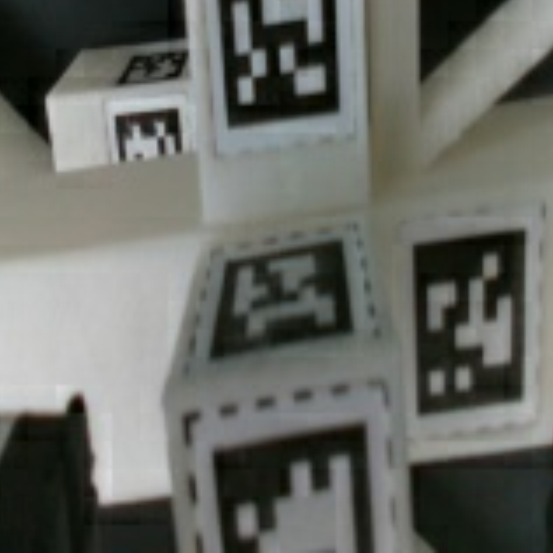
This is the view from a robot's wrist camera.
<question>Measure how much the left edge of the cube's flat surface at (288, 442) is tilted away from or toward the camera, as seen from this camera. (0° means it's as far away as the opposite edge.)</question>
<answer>1° away</answer>
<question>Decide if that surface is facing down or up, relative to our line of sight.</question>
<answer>down</answer>
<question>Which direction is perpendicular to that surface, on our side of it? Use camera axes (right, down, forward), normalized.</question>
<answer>(-0.03, 0.38, -0.92)</answer>
